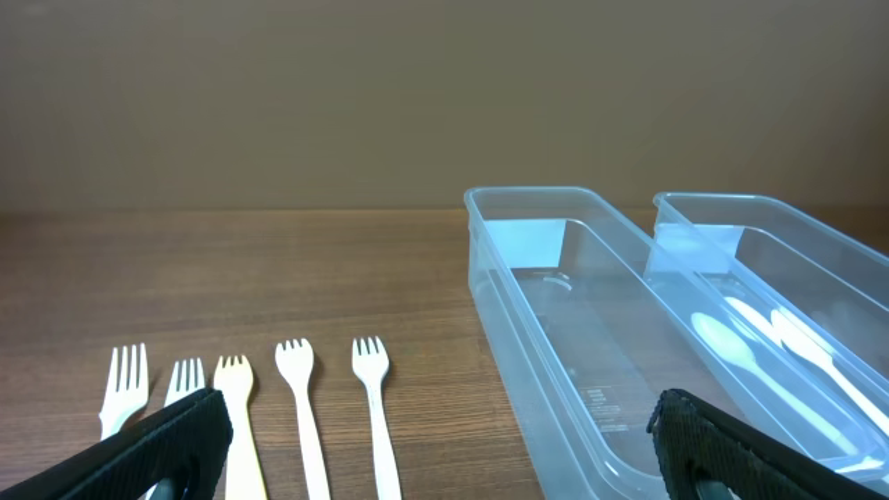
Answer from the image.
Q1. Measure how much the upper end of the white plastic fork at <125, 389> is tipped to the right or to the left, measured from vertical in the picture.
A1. right by 17°

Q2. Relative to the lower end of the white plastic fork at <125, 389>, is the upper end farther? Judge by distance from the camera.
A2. yes

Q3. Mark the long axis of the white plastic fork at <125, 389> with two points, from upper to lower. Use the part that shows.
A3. <139, 343> and <110, 439>

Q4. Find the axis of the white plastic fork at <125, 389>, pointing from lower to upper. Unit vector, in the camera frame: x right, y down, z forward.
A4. (-0.39, -0.40, 0.83)

